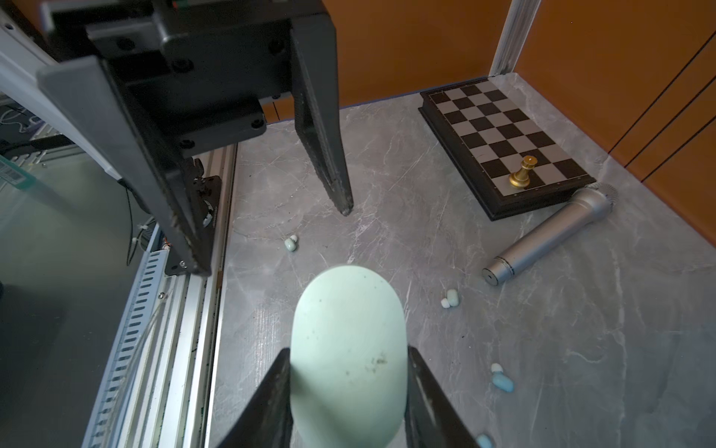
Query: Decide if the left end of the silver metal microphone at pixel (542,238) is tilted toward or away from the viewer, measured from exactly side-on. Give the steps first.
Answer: Ends: left (486,280); right (612,186)
Axis, right to left (right, down, forward): x=-0.85, y=0.49, z=-0.19
Result: Toward the viewer.
